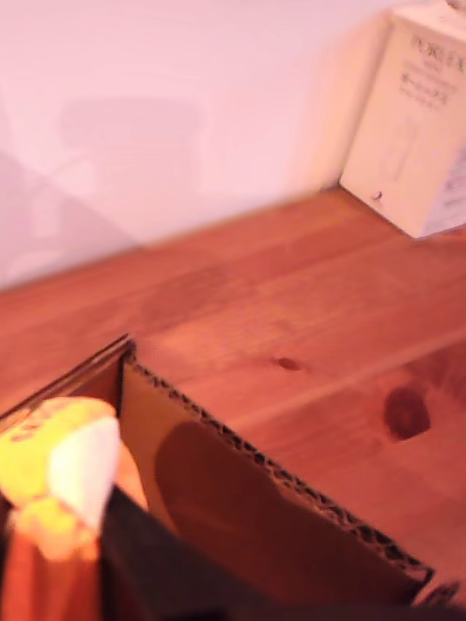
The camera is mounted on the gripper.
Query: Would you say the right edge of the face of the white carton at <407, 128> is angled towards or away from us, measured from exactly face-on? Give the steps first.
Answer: Normal (right, down, forward): (-0.80, 0.32, -0.52)
Result: Towards
